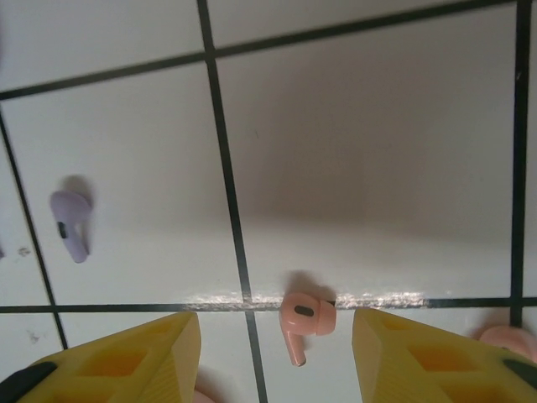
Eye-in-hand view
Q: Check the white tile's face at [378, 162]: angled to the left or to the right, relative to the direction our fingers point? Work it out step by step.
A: Normal (right, down, forward): [-0.20, 0.22, -0.96]
Fingers: [0.00, -0.44, 0.90]
Result: Left
